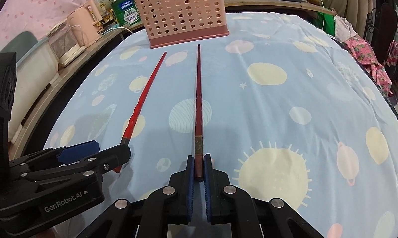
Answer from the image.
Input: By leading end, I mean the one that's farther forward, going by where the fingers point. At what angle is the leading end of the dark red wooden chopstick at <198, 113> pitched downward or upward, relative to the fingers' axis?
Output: 36° up.
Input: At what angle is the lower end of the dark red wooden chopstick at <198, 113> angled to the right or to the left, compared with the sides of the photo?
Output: 0°.
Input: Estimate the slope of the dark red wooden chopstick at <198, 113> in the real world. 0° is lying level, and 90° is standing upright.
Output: 1°.
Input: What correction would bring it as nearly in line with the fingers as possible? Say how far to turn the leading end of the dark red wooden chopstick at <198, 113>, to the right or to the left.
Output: 0°.
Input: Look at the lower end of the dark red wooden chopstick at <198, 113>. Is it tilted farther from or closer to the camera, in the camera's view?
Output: Closer.
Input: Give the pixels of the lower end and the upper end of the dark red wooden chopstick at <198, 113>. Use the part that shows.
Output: <198, 181> and <198, 44>
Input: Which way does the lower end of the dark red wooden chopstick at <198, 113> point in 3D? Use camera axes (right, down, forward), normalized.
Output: x=0.00, y=0.77, z=-0.64
